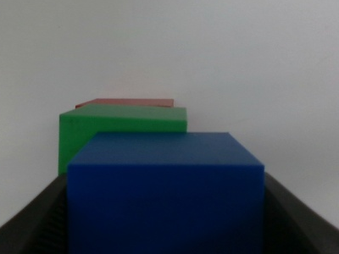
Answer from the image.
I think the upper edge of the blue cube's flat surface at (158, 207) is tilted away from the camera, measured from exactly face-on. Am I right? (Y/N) N
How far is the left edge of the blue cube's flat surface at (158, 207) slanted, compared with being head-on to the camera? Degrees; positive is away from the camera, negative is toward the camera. -5
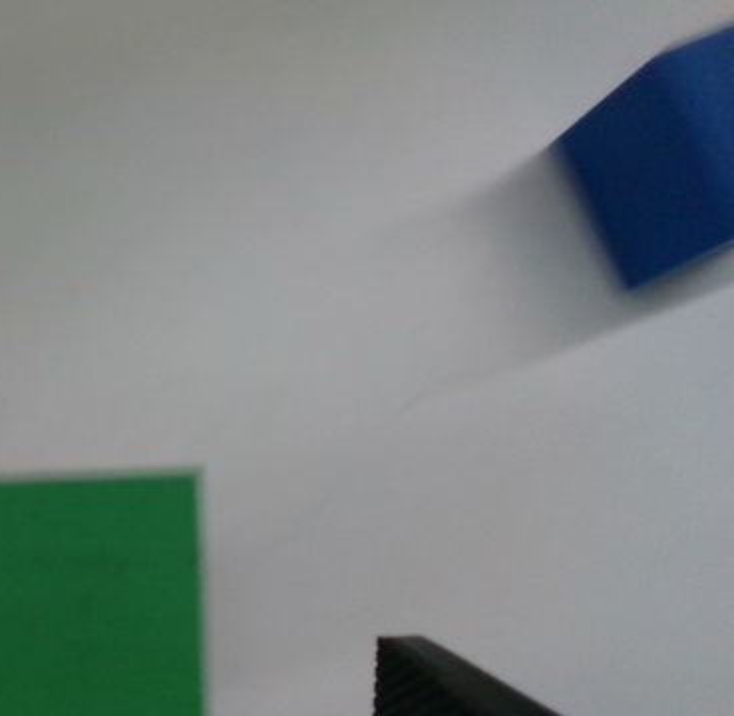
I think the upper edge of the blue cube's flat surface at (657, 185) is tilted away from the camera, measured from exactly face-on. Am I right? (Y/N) N
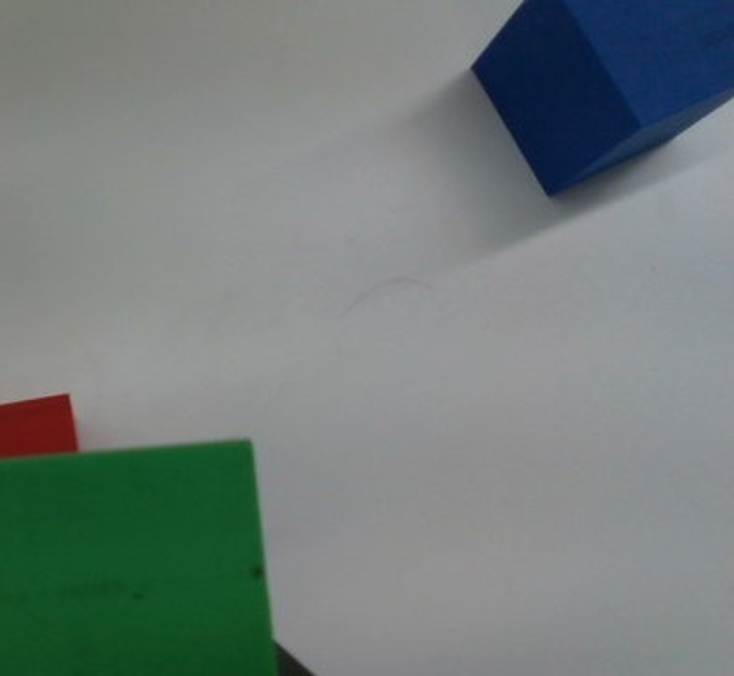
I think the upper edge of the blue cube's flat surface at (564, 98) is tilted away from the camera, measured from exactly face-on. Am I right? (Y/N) N
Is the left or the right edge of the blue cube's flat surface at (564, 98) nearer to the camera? right
